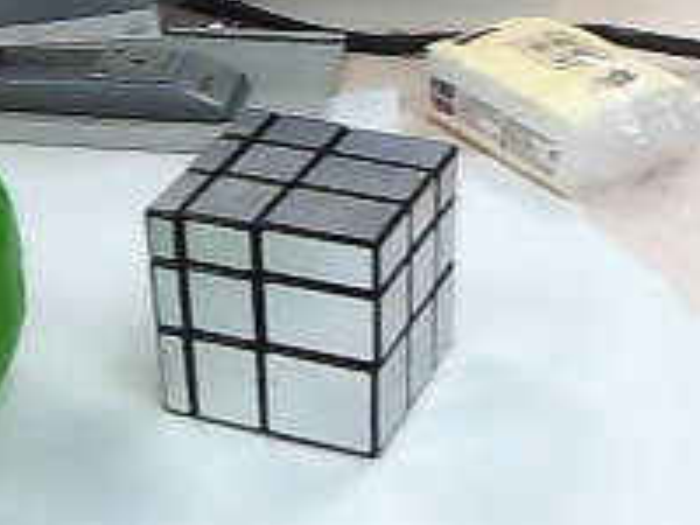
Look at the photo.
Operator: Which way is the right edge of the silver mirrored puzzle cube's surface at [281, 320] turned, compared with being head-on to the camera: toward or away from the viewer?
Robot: Toward.
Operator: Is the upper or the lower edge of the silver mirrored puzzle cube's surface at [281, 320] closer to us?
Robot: Upper.
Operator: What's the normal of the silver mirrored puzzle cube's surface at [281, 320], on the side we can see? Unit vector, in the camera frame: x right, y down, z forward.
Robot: x=-0.37, y=0.45, z=-0.81
